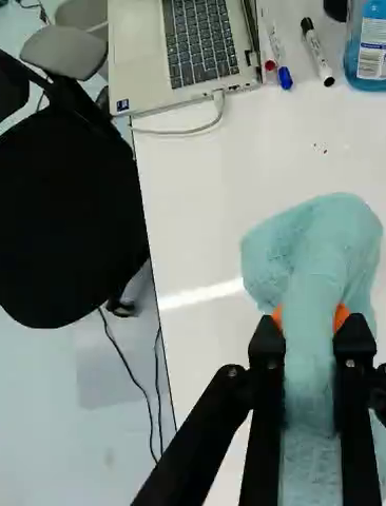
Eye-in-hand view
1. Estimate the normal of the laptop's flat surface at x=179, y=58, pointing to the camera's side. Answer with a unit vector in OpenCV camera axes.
(-0.46, -0.21, -0.86)
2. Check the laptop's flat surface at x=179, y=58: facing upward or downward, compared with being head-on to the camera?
up
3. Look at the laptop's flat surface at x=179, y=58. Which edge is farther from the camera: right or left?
the left edge
